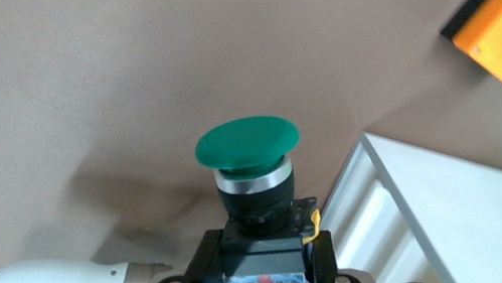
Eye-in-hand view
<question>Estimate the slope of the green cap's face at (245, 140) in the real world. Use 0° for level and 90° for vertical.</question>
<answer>84 deg</answer>
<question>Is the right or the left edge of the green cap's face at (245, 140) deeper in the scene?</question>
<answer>the left edge</answer>
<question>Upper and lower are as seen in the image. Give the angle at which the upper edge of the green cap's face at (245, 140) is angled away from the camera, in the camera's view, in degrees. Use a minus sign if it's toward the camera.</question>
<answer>63</answer>
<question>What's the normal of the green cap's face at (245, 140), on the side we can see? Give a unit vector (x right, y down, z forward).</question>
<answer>(-0.19, -0.87, -0.46)</answer>
